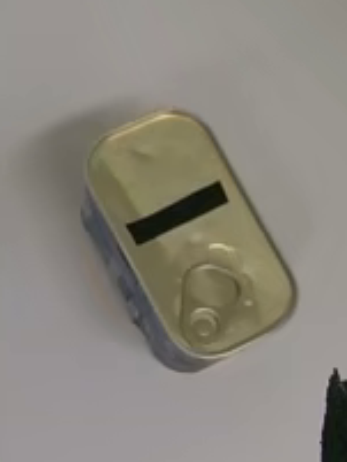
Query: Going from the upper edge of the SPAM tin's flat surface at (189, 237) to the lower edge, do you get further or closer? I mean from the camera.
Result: Closer.
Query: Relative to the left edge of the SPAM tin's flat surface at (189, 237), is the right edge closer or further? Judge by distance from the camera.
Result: Further.
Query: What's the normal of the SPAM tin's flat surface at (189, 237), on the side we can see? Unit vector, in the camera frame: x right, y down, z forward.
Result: (0.16, -0.32, -0.94)
